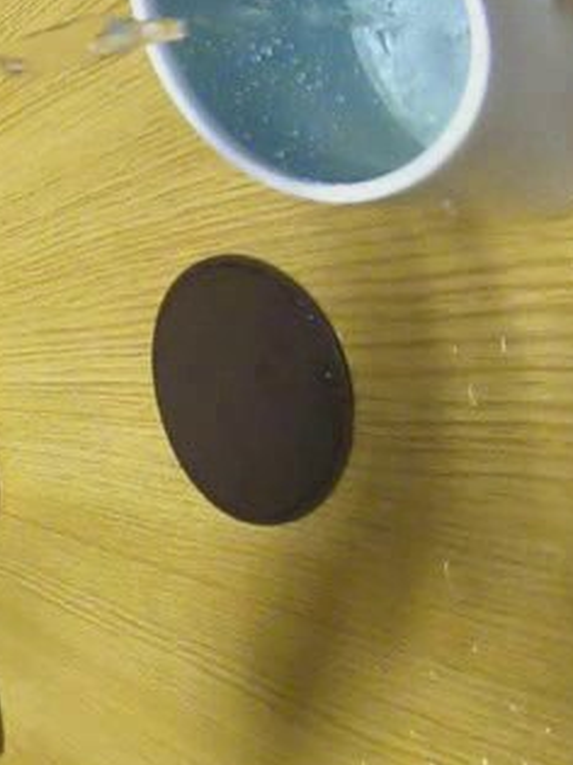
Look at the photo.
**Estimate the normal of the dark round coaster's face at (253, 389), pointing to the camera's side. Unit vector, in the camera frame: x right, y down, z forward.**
[-0.60, 0.14, -0.79]

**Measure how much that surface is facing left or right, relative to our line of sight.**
40° left.

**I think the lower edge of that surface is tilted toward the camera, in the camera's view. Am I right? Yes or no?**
No.

